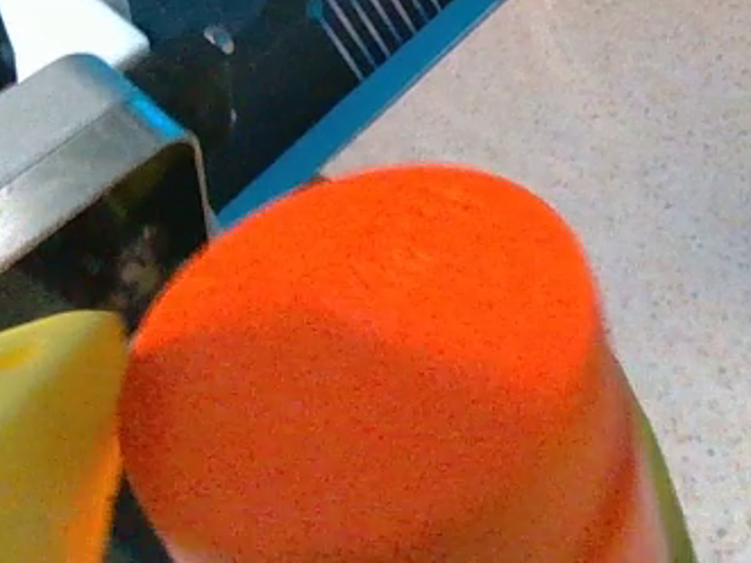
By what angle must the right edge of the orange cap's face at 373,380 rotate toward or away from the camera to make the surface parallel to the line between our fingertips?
turn it away from the camera by 8°

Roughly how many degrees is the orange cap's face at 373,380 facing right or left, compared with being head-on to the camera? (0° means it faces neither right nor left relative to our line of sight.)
left by 14°

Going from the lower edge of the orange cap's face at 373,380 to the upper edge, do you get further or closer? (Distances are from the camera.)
further

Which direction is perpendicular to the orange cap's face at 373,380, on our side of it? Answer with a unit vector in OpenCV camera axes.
(-0.21, -0.62, -0.76)

